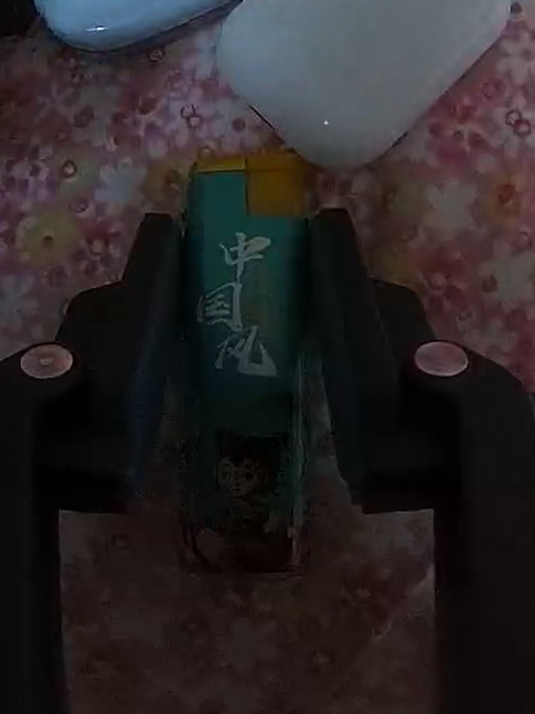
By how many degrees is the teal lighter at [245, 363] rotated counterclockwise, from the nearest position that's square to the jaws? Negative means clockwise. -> 1
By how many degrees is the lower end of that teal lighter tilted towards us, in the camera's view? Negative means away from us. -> 3
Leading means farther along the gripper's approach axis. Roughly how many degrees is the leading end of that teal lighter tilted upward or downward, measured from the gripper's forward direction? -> 47 degrees up.
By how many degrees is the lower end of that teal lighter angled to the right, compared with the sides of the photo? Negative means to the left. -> 0
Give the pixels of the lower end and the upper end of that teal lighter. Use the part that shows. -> [246, 573] and [244, 149]
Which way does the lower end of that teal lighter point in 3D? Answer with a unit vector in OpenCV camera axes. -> x=0.01, y=1.00, z=-0.06
